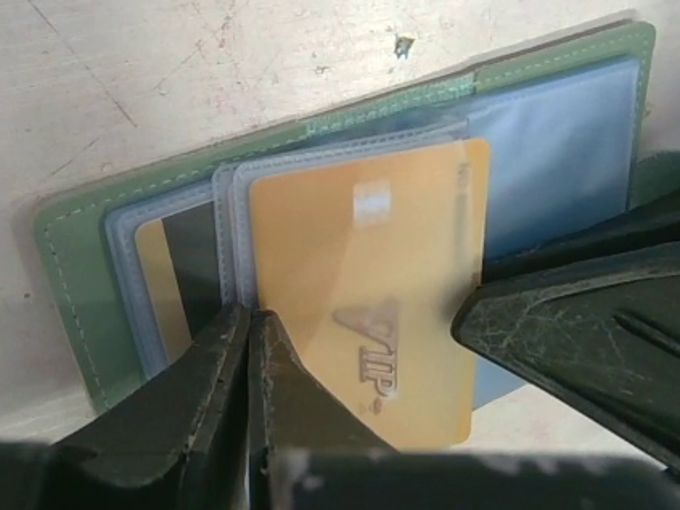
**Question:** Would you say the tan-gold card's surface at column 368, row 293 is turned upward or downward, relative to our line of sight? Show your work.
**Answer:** Normal (right, down, forward): [0.43, 0.35, -0.83]
Result: Downward.

